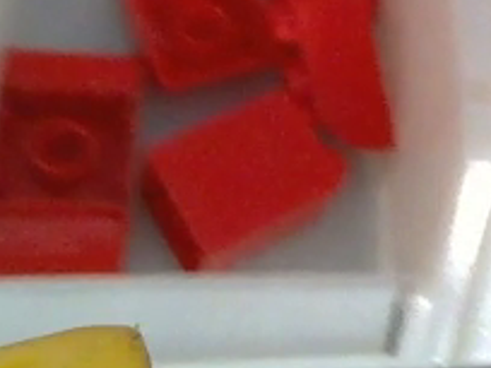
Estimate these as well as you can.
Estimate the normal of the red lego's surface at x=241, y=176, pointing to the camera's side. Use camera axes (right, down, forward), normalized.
[0.18, -0.23, -0.96]
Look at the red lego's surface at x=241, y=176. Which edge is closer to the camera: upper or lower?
Lower
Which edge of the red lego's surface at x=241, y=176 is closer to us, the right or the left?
Left
